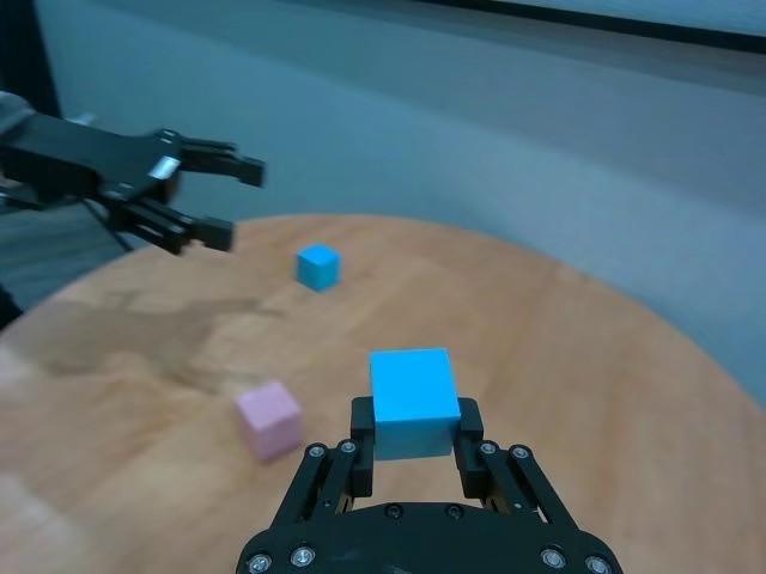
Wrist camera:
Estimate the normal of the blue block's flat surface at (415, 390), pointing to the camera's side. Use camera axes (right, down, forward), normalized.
x=0.02, y=-0.73, z=-0.69

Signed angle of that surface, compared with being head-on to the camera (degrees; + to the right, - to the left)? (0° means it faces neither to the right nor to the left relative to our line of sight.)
5

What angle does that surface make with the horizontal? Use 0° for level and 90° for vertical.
12°

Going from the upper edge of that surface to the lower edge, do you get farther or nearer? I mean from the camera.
nearer

